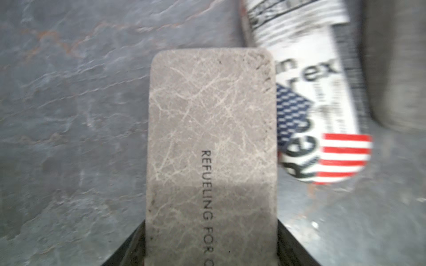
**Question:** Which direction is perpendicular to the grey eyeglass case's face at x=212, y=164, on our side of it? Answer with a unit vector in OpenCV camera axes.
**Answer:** [-0.04, -0.09, -0.99]

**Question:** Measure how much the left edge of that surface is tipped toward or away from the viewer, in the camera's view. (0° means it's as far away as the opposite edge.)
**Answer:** away by 2 degrees

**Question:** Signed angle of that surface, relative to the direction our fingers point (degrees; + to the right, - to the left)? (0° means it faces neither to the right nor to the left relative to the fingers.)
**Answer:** -3

